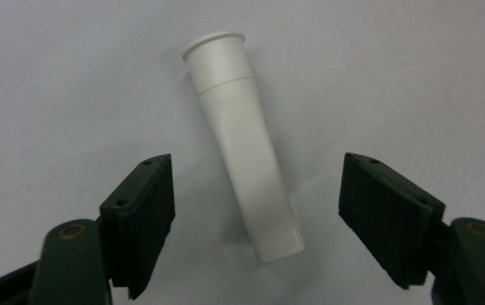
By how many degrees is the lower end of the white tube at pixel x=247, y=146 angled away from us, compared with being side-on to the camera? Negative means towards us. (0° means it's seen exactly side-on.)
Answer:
3
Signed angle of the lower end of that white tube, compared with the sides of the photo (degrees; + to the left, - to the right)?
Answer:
-18
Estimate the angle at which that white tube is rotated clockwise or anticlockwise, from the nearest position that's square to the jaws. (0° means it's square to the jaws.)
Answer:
19 degrees anticlockwise
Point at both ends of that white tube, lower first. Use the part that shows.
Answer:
x=282, y=257 and x=210, y=34
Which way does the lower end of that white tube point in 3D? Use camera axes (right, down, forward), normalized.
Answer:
(0.31, 0.95, 0.06)
